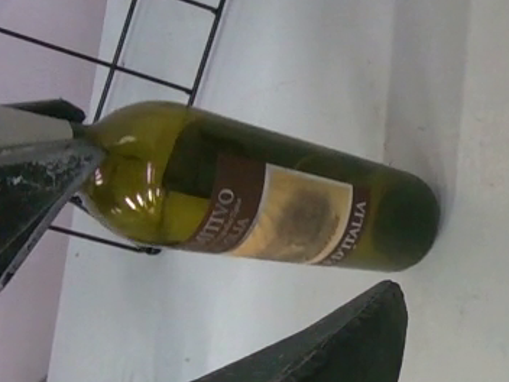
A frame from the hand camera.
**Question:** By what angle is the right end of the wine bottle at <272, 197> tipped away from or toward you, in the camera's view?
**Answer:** away by 34°

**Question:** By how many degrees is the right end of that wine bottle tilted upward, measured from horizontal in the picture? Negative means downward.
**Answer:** -12

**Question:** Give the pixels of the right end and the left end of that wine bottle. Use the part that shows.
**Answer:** <436, 232> and <72, 155>

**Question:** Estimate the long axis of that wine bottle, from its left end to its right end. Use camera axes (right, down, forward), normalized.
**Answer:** x=0.84, y=0.19, z=0.50

